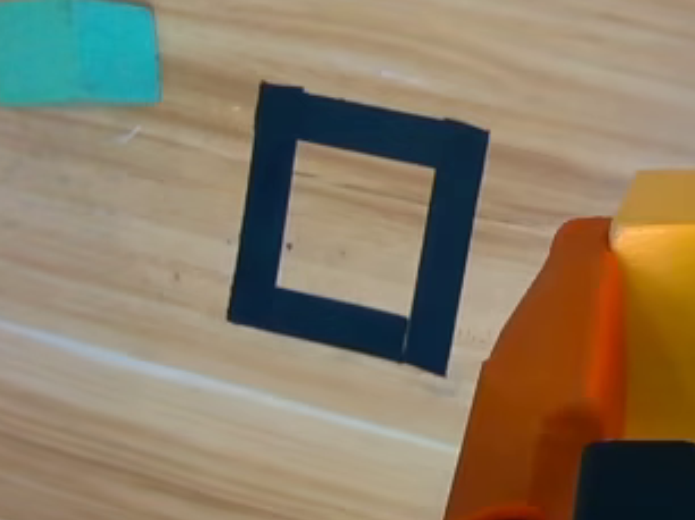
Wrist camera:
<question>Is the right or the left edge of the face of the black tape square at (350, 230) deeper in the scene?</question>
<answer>Left.</answer>
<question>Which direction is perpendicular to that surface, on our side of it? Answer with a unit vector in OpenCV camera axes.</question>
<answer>x=-0.52, y=0.13, z=-0.84</answer>
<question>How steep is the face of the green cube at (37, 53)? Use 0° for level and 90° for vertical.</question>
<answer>0°.</answer>
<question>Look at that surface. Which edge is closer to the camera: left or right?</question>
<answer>Right.</answer>
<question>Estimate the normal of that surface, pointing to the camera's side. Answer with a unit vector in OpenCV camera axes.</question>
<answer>x=-0.52, y=0.13, z=-0.85</answer>
